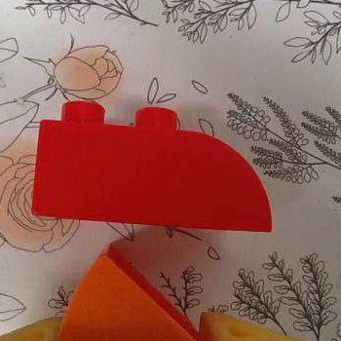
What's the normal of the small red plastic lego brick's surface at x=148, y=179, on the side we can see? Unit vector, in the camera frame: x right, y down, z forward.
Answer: x=0.14, y=-0.15, z=-0.98
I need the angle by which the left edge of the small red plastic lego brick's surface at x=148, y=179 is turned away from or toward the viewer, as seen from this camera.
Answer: 5° toward
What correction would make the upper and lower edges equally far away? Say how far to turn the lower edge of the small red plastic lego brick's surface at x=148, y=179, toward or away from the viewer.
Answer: turn it 7° away from the viewer
